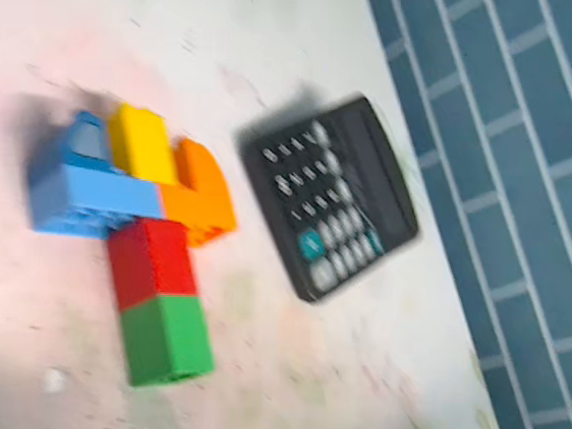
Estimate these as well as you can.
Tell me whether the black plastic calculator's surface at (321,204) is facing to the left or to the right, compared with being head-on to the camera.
right

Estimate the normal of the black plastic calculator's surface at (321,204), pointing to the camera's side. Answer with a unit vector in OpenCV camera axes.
x=0.74, y=-0.31, z=-0.60

